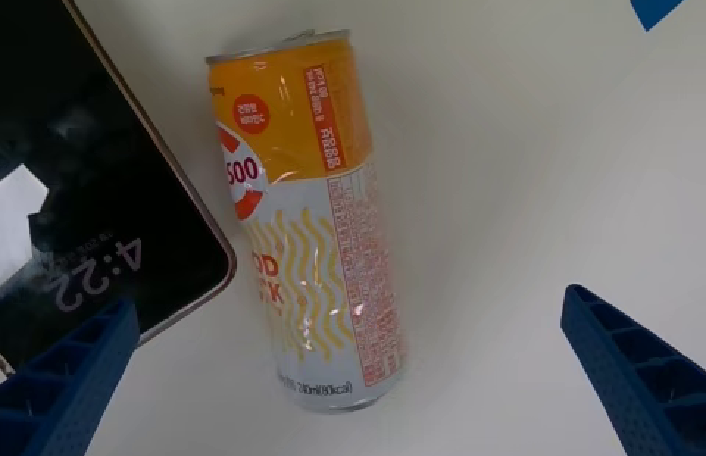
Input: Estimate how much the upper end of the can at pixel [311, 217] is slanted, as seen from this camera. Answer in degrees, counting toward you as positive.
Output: 17
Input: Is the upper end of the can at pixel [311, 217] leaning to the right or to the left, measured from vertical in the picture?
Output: left
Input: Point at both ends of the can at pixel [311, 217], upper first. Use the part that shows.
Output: [272, 38] and [354, 408]
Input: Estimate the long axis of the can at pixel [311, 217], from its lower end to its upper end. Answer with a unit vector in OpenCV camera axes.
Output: [-0.20, -0.93, -0.30]
